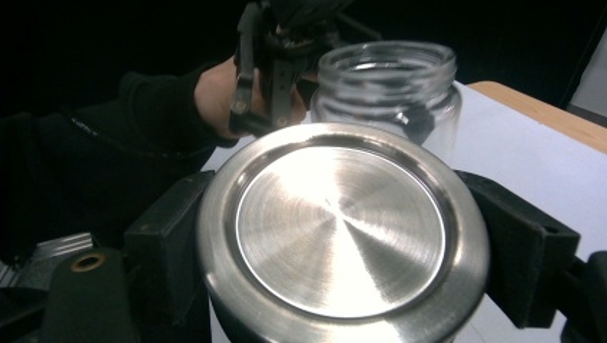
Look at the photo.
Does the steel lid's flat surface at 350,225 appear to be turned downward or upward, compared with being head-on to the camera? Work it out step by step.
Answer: Normal (right, down, forward): (-0.01, -0.64, -0.77)
Result: up
